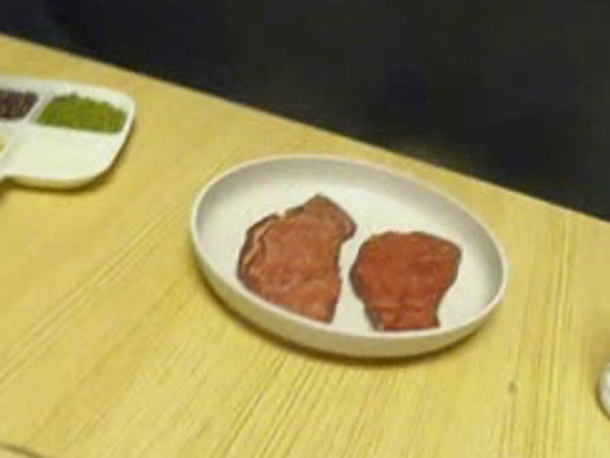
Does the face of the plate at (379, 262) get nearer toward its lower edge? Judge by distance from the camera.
yes
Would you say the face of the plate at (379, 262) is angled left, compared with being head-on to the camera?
no
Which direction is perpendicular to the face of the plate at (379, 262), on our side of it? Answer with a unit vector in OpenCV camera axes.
(0.17, -0.82, -0.55)
